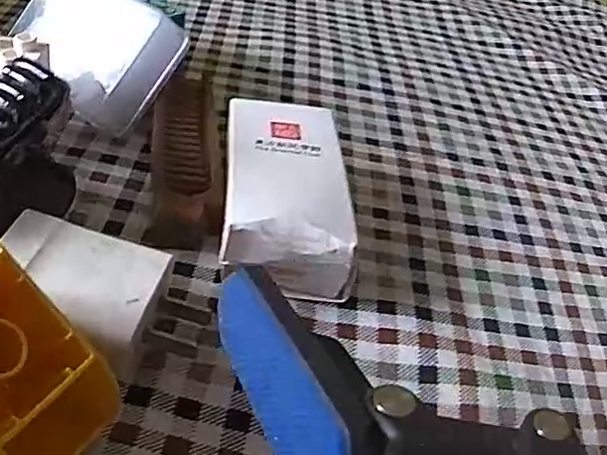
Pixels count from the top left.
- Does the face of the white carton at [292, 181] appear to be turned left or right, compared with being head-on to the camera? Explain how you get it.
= Normal (right, down, forward): x=0.23, y=-0.75, z=-0.62
Result: Right.
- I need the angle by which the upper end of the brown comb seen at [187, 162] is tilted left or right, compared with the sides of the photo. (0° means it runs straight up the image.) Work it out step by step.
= Ends: upper [183, 75]; lower [188, 249]
Result: Left by 1 degree.
